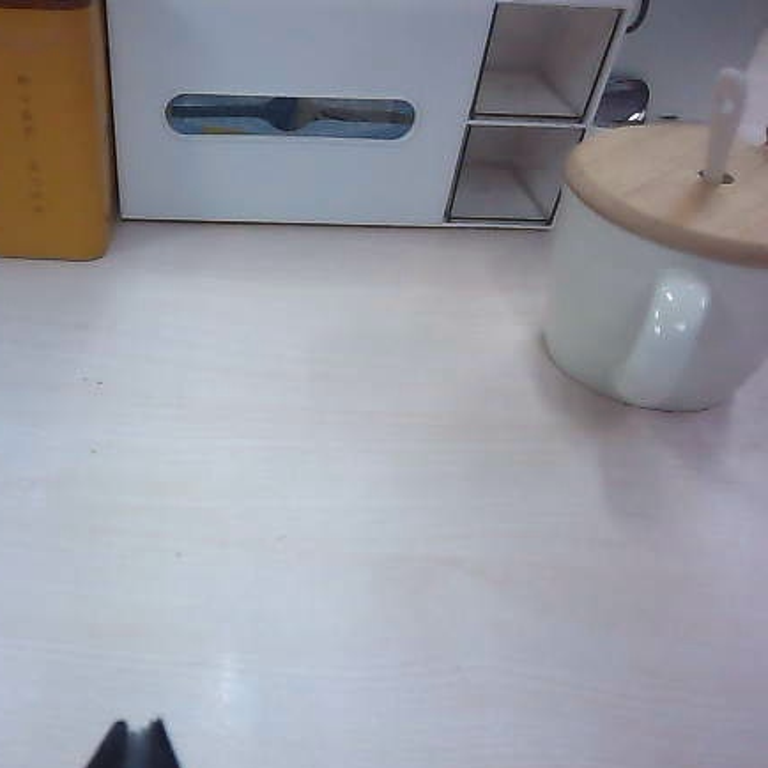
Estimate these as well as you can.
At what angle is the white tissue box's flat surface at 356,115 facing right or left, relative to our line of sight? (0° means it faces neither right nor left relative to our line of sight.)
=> 10° right.
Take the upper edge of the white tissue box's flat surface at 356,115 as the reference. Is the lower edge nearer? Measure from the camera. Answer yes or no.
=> No.
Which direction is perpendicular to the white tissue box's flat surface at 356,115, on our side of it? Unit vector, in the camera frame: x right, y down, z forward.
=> x=0.17, y=0.64, z=-0.75
